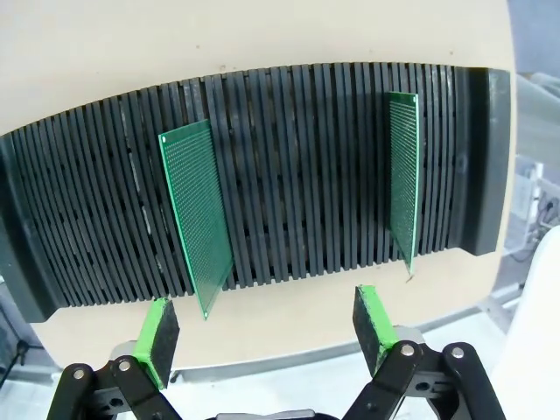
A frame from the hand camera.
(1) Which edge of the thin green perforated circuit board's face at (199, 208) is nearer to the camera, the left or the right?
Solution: Left
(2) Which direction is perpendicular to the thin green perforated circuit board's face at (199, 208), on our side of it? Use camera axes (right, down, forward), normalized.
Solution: [0.99, -0.06, -0.15]
